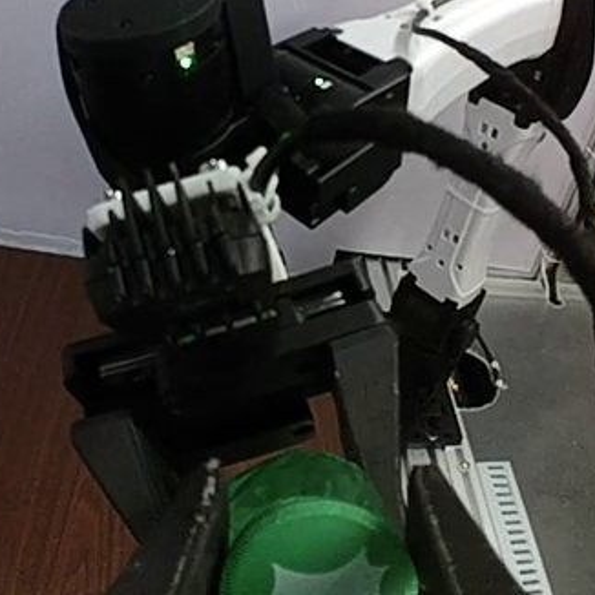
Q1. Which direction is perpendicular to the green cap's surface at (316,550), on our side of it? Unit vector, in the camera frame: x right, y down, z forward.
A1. [0.09, -0.18, -0.98]

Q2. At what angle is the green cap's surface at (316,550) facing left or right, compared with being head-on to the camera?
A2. 7 degrees right

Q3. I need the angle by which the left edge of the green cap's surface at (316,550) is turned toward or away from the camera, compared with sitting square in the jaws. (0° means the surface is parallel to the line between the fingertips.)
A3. 7 degrees toward

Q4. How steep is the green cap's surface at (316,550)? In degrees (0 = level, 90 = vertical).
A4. 38 degrees

